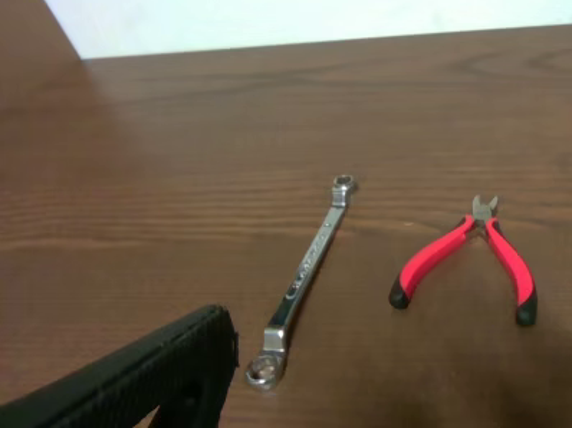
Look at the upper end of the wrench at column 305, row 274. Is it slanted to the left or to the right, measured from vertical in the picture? Right.
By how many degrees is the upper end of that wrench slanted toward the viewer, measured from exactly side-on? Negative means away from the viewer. -36
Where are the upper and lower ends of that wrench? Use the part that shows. column 351, row 176 and column 253, row 386
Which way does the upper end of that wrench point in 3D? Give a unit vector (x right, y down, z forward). (0.37, -0.68, 0.63)
